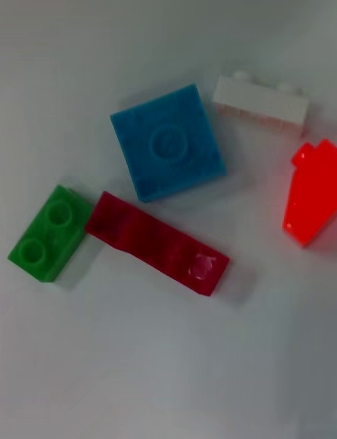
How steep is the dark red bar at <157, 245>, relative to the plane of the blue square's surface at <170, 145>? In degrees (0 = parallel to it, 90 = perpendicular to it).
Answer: 1 degree.
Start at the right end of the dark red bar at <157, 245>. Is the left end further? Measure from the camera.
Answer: Yes.
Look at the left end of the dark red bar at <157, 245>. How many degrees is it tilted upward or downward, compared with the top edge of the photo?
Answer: 31 degrees up.
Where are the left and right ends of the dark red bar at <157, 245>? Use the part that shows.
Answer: <94, 207> and <218, 281>
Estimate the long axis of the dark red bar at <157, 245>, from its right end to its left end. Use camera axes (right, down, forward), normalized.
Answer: [-0.85, -0.50, 0.19]
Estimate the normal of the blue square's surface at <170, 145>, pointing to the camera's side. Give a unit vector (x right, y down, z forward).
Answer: [-0.20, -0.09, -0.98]
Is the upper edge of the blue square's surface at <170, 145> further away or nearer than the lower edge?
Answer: Further away.
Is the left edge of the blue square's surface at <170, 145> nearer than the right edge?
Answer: No.
